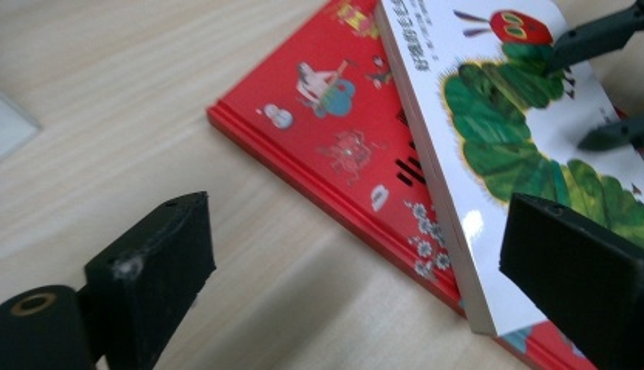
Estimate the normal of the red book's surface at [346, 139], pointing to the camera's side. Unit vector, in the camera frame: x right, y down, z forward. x=0.22, y=-0.33, z=-0.92
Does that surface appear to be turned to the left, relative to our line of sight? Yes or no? No
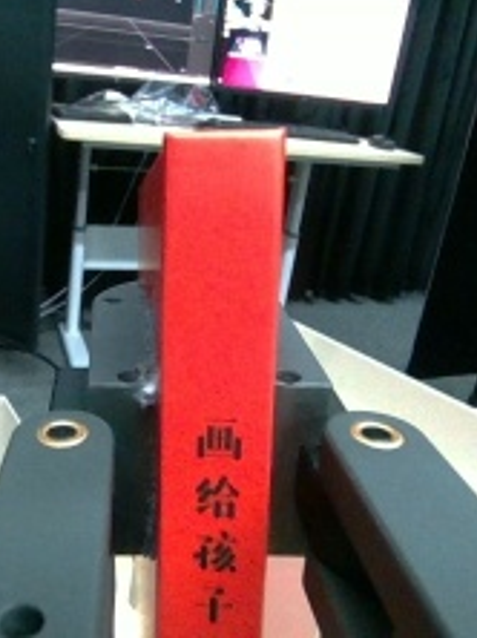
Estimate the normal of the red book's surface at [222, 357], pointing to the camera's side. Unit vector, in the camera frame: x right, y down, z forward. x=0.17, y=0.16, z=-0.97
